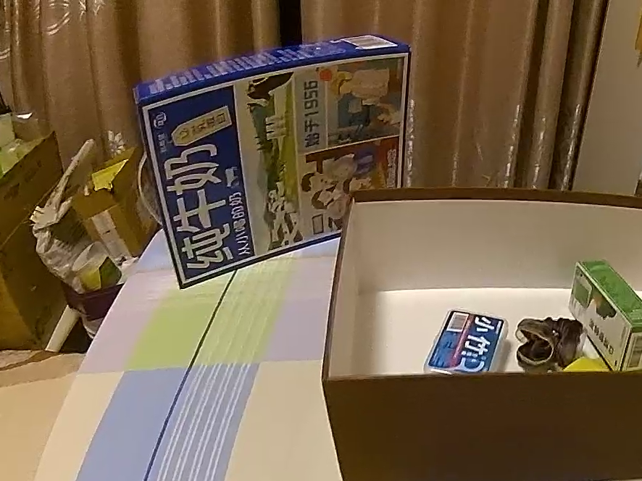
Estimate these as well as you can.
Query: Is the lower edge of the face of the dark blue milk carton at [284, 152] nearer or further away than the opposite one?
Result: further away
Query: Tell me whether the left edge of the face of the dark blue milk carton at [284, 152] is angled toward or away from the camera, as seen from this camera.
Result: toward the camera
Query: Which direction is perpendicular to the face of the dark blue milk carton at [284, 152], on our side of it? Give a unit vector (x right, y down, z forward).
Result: [0.34, 0.46, -0.82]
